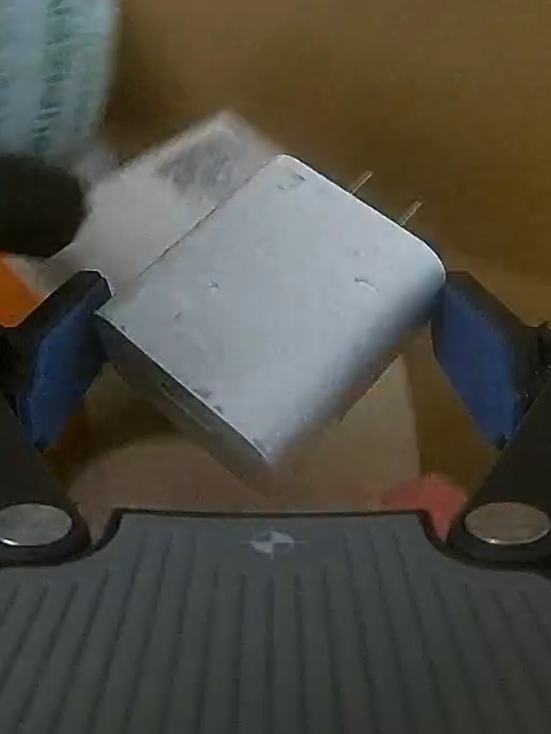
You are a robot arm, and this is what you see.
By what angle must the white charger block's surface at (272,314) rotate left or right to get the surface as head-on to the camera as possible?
Turn it 2 deg left.

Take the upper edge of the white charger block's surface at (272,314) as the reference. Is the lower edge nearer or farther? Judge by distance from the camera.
Nearer.

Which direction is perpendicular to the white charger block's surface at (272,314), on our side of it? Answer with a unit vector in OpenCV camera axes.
[0.04, -0.45, -0.89]

